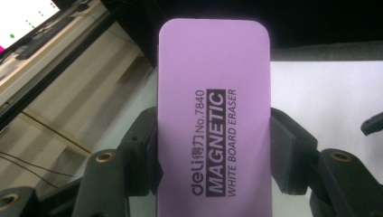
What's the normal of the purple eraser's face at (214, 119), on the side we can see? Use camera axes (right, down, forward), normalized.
(0.03, -0.01, -1.00)
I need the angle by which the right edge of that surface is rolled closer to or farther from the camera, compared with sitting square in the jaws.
farther by 2 degrees
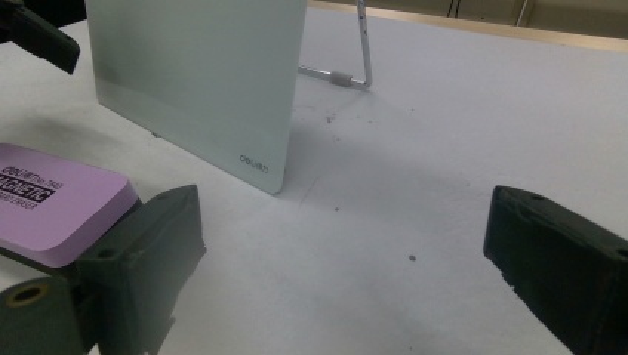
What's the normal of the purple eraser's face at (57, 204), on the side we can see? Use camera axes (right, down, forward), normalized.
(-0.05, -0.73, -0.68)
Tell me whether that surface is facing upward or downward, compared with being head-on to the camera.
up
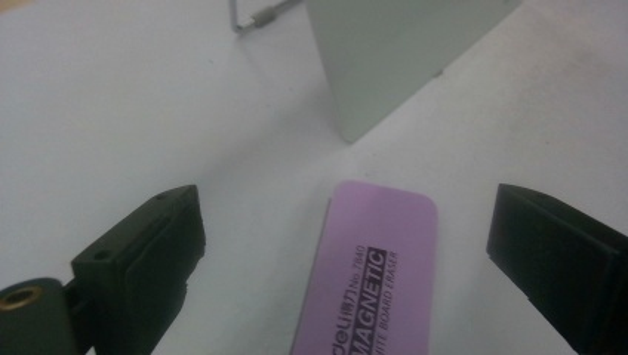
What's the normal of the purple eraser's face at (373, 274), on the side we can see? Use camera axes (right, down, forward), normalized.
(-0.02, -0.50, -0.86)
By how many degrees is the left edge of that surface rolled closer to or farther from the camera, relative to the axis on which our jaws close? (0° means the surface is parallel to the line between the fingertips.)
farther by 1 degree
